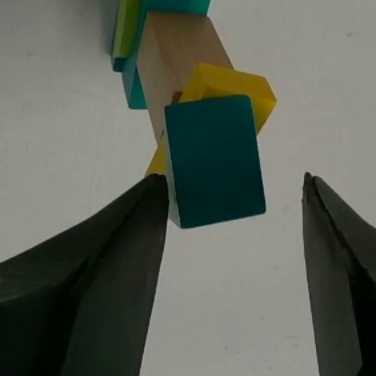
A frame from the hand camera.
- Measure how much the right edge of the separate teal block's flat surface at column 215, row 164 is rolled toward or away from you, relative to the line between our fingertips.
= 10 degrees away from me.
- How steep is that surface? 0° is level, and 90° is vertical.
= 45 degrees.
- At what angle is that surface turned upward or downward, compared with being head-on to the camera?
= 3 degrees downward.
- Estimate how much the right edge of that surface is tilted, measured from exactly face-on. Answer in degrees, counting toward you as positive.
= -5
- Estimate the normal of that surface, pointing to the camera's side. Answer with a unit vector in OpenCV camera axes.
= (0.04, 0.09, -1.00)
